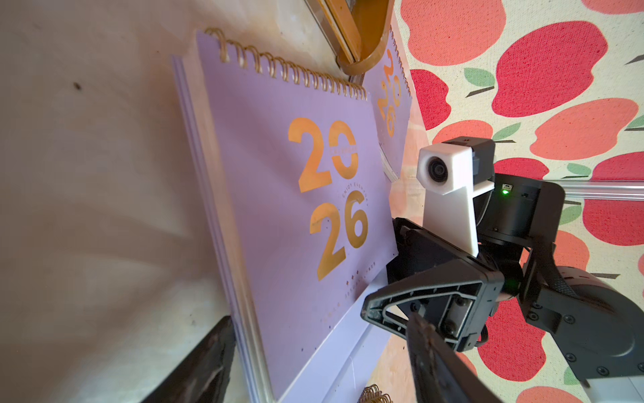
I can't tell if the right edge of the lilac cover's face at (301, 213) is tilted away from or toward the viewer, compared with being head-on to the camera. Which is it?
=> away
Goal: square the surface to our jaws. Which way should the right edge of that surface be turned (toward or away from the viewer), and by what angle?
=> turn it 49 deg toward the viewer
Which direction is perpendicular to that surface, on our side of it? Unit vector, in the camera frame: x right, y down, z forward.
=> [0.77, -0.01, -0.64]
